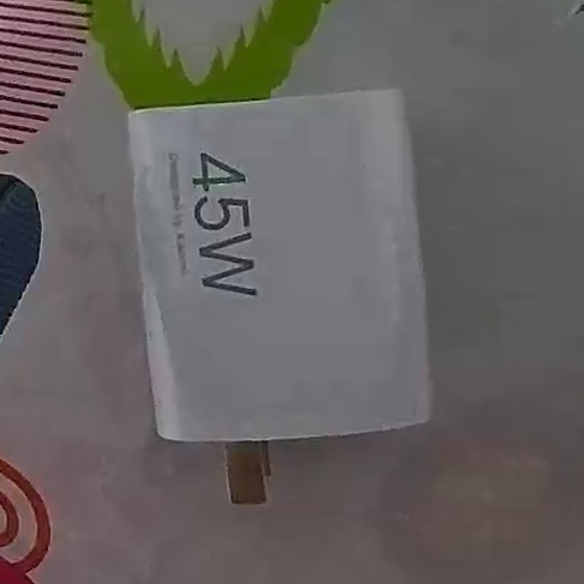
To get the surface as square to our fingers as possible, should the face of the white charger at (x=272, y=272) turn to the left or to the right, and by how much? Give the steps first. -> Normal (right, down, forward): (-0.04, 0.14, -0.99)
Fingers: (0.02, -0.64, 0.77)
Result: Turn it 1° right.
